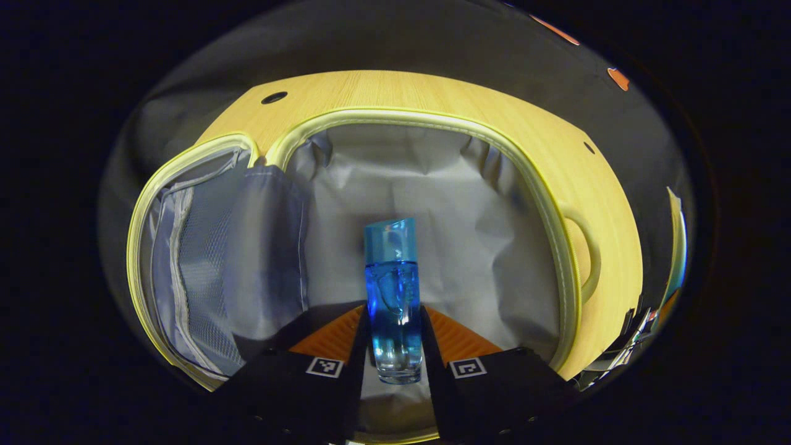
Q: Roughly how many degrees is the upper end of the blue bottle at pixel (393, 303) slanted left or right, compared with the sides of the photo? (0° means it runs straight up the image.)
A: 5 deg left
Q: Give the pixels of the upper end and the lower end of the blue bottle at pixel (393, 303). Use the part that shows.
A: (387, 219) and (401, 385)
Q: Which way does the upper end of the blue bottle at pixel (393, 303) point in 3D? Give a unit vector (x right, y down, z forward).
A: (-0.07, -0.98, 0.19)
